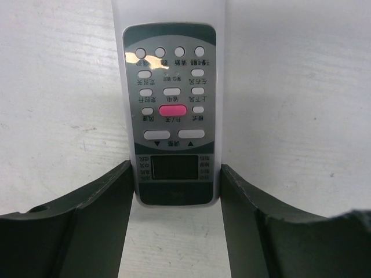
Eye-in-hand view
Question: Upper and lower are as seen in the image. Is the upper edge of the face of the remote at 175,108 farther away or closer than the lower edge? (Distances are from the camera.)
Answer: Closer.

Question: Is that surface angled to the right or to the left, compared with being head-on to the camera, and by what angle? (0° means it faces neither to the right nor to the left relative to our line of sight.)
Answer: Left by 3°.

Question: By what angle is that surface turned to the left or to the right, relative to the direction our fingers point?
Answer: 0°.

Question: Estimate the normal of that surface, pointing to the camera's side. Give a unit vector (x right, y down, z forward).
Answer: (-0.01, 0.32, -0.95)

